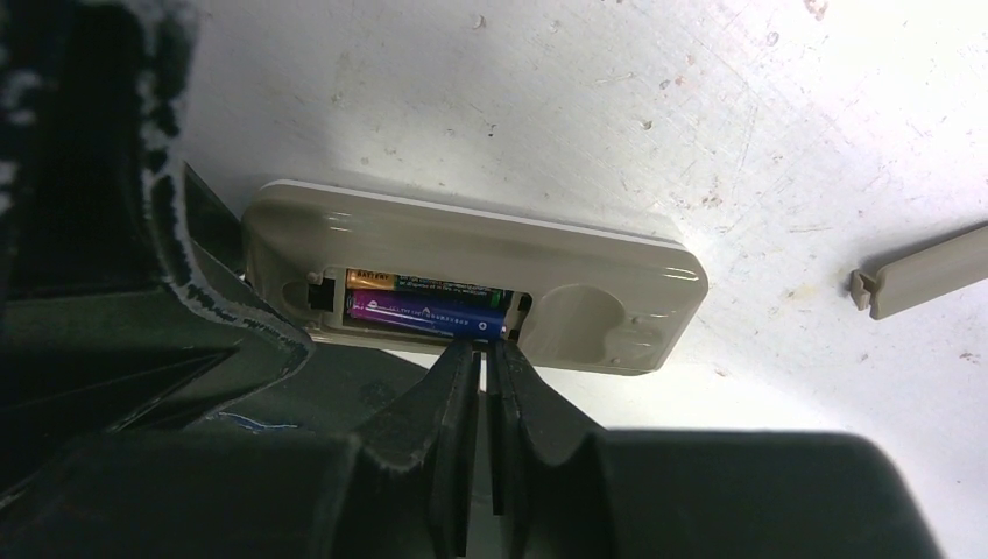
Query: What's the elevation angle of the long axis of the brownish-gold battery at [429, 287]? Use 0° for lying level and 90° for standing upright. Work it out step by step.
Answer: Ends: right [509, 299]; left [346, 275]
Axis, left to right (right, down, forward): x=0.97, y=0.15, z=0.21
Up: x=0.07, y=0.61, z=-0.79
Result: 0 degrees.
